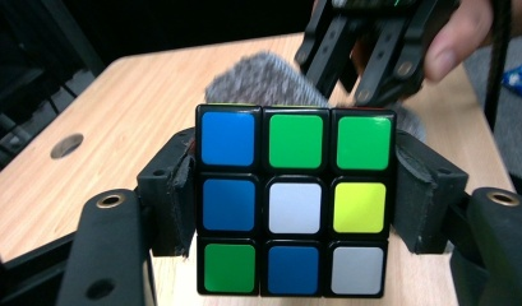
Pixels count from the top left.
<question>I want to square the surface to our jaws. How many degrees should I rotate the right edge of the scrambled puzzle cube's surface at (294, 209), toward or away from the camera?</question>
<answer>Turn it 1 deg away from the camera.</answer>
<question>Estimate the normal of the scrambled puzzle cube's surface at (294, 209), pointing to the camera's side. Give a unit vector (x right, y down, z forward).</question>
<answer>[-0.05, 0.06, -1.00]</answer>
